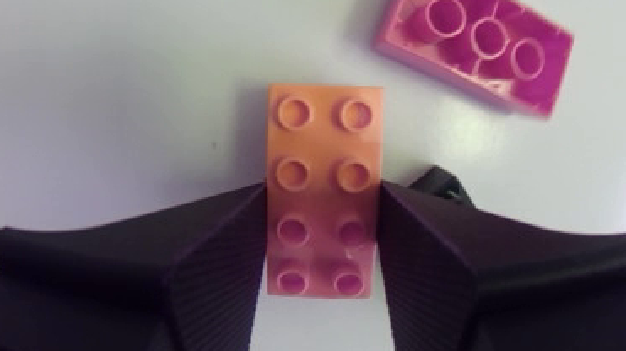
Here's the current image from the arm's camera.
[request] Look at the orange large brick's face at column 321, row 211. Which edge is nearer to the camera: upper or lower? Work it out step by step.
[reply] Normal (right, down, forward): (-0.02, 0.28, -0.96)
Result: The upper edge
